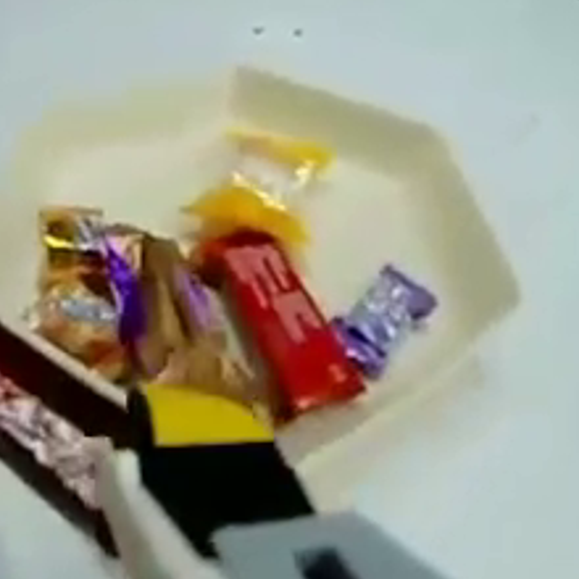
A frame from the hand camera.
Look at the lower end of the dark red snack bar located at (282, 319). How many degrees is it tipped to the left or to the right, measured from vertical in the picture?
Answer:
right by 31°
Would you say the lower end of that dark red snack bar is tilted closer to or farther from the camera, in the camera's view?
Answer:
closer
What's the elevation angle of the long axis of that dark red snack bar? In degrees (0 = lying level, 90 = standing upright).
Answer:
0°
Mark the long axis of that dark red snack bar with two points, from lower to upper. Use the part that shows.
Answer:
(334, 410) and (226, 228)
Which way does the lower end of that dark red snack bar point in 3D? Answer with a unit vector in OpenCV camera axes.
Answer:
x=0.48, y=0.70, z=-0.53
